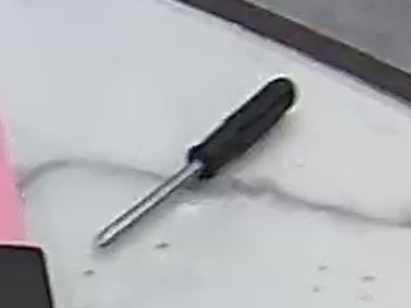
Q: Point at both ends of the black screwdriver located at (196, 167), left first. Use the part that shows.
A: (94, 247) and (296, 87)
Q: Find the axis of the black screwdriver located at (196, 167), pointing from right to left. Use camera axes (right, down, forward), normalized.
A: (-0.54, 0.42, -0.72)
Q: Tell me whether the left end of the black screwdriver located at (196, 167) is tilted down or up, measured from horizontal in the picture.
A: down
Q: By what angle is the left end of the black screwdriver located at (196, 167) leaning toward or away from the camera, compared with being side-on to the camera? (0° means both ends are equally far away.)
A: 46° toward
